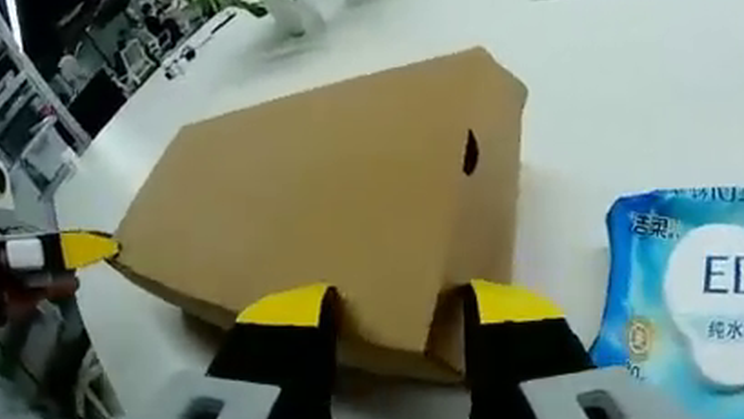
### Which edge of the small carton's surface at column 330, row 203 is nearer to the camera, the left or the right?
The right edge.

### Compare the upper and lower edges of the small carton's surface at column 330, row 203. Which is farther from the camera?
The upper edge.

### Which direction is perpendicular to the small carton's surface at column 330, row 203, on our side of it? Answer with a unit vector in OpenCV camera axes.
(-0.50, -0.51, -0.70)

